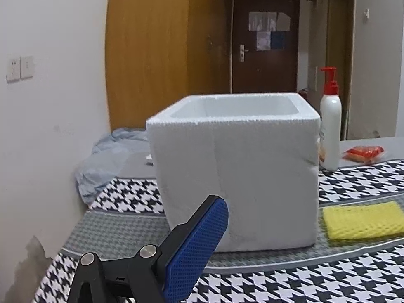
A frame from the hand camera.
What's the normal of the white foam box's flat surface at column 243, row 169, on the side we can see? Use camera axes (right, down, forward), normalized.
(-0.20, 0.36, -0.91)
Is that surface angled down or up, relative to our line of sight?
Down
